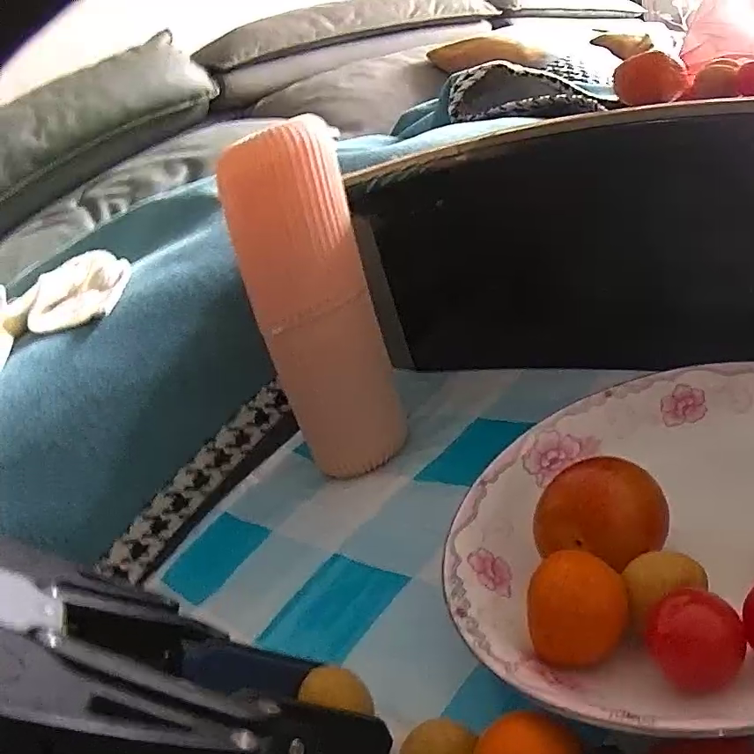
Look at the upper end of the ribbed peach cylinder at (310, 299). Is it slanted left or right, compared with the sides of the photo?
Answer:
left
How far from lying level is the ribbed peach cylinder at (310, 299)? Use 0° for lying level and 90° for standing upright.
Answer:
85 degrees
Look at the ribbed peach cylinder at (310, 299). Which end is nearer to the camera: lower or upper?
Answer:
upper
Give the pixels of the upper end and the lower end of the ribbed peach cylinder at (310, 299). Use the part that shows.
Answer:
(270, 126) and (367, 472)
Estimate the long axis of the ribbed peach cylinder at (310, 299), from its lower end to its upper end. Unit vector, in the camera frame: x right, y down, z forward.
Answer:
x=-0.30, y=-0.89, z=-0.34
